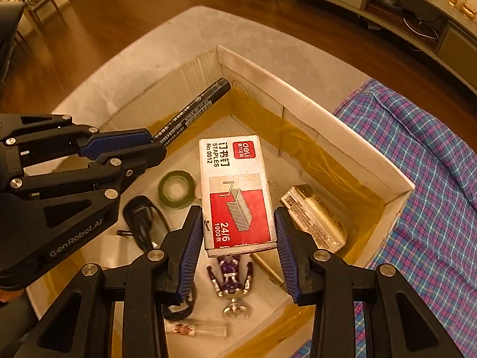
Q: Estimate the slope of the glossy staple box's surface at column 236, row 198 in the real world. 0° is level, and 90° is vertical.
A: 9°
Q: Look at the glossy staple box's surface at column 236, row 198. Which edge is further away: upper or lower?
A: the upper edge
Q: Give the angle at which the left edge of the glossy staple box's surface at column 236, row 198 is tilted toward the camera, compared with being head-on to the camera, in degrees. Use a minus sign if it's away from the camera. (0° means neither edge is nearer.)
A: 3
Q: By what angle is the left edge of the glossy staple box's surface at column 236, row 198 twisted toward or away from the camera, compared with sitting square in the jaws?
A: 3° toward the camera
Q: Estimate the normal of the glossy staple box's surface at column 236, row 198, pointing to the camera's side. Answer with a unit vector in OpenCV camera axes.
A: (0.06, -0.43, -0.90)
